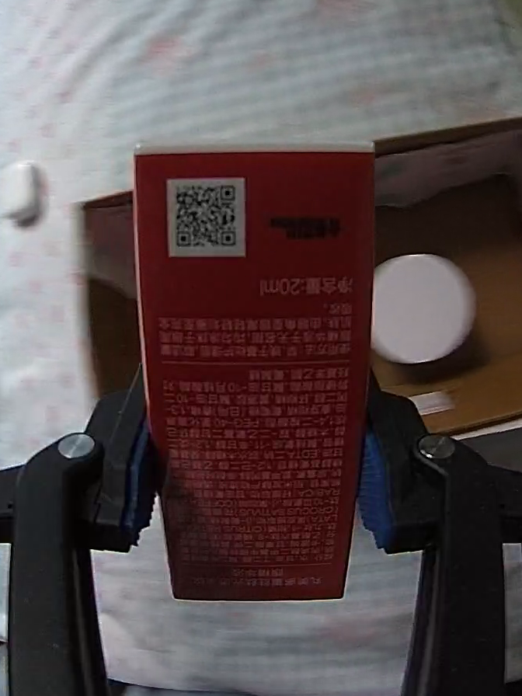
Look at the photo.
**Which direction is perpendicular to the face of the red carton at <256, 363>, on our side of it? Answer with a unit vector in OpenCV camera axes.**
x=0.01, y=0.33, z=-0.94

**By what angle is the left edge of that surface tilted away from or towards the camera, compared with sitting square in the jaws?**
1° away

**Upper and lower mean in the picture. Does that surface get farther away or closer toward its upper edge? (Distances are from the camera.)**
Closer

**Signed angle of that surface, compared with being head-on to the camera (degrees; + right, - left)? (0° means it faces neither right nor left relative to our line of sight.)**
0

